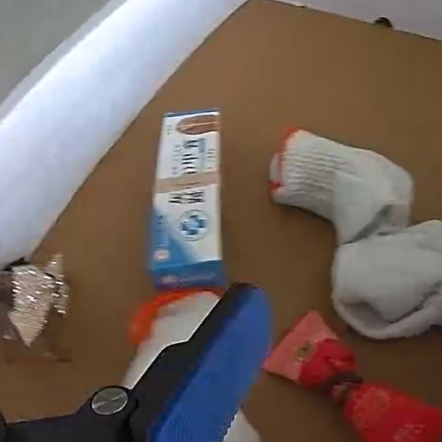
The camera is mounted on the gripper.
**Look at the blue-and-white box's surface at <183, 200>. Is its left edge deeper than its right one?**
Yep

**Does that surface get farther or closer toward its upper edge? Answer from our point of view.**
Farther

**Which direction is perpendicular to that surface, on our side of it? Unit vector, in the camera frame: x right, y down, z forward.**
(-0.18, -0.64, -0.74)

